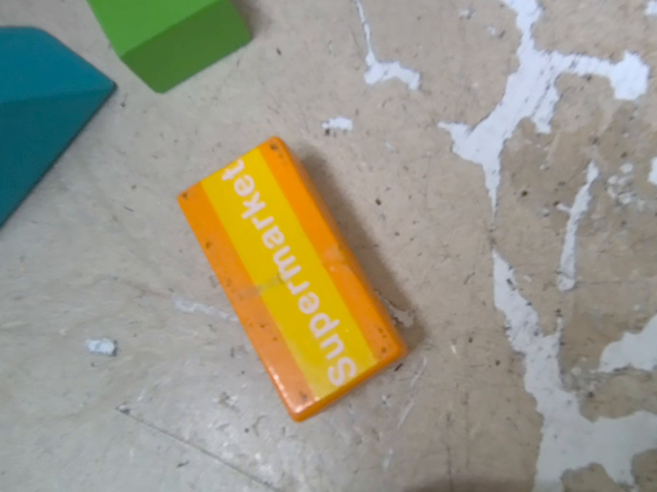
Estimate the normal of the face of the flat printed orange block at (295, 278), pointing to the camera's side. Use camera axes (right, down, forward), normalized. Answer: [-0.28, -0.26, -0.92]
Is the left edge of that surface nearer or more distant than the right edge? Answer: More distant
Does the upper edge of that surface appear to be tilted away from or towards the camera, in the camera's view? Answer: Away from the camera
